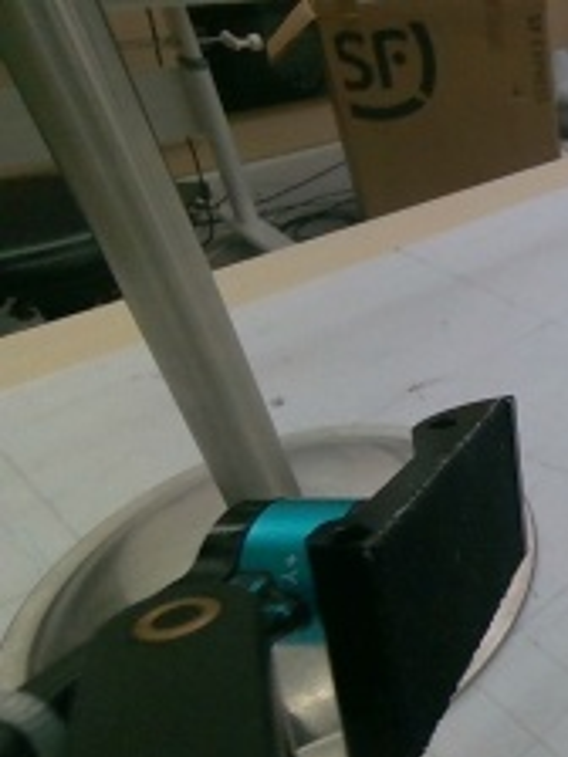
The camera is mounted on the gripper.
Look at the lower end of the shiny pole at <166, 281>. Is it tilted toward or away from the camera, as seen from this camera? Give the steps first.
Ends: lower <264, 505>; upper <38, 1>
Axis, upper to lower (right, down, forward): [0.26, 0.83, 0.50]
Result: Away.

